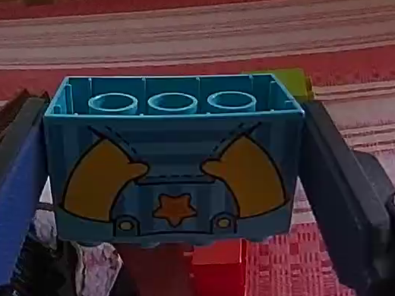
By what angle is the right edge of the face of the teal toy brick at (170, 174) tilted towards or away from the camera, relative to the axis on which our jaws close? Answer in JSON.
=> {"direction": "away", "degrees": 1}
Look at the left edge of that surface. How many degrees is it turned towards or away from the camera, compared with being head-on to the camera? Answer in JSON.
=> {"direction": "towards", "degrees": 1}
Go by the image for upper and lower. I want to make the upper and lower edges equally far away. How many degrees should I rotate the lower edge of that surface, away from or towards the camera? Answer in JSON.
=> {"turn": "towards", "degrees": 25}
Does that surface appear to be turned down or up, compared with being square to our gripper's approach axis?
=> up
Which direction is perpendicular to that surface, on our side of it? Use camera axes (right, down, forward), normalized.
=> x=0.08, y=0.37, z=-0.93
